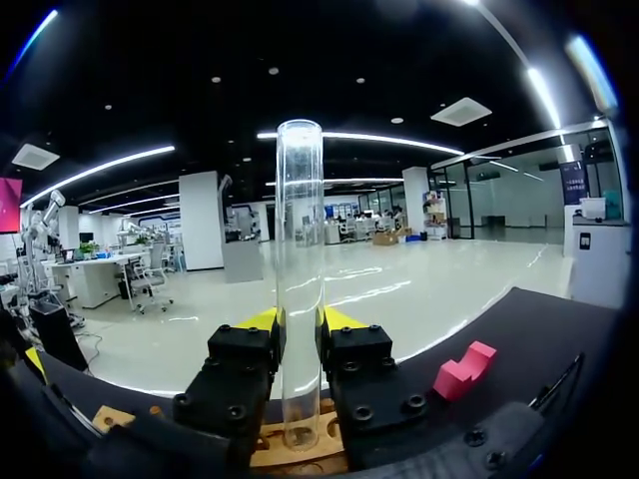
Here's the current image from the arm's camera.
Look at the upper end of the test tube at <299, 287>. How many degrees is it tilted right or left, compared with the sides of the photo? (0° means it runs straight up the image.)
0°
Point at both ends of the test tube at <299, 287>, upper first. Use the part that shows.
<301, 120> and <300, 450>
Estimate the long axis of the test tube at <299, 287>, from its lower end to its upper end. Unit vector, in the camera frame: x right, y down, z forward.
x=0.01, y=-1.00, z=0.03
